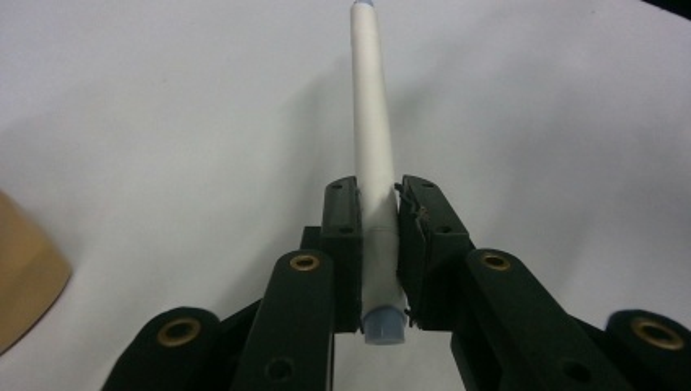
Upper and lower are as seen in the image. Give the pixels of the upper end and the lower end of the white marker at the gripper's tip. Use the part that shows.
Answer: <360, 0> and <388, 344>
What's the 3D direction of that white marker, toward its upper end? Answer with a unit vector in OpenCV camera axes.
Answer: x=-0.03, y=-0.87, z=0.49
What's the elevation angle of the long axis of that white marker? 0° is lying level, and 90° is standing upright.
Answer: 0°
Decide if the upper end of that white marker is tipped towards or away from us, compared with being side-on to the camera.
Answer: Away
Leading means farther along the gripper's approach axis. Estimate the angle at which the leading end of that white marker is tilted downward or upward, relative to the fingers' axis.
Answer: 43° up
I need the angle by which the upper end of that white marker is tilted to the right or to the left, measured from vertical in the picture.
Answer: 5° left
